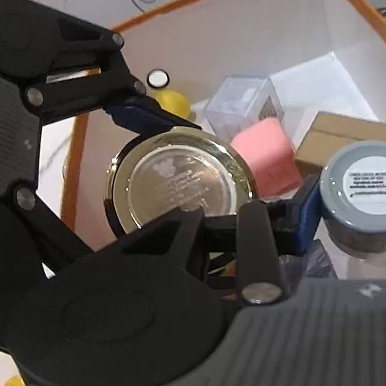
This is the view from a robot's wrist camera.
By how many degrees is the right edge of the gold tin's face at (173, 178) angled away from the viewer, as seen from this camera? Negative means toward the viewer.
2
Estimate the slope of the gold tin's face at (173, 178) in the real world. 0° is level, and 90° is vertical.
34 deg
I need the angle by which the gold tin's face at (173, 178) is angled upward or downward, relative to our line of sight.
up by 21 deg
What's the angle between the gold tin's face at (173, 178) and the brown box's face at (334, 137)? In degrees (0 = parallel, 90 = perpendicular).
34 deg
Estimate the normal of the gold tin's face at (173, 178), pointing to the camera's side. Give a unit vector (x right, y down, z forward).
x=0.08, y=-0.33, z=-0.94
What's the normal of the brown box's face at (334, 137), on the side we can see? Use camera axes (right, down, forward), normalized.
x=-0.43, y=-0.51, z=-0.74
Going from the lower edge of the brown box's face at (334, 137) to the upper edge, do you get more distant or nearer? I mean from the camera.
more distant
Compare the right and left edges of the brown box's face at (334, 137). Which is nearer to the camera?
right
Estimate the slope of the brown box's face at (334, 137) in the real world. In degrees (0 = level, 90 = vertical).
1 deg
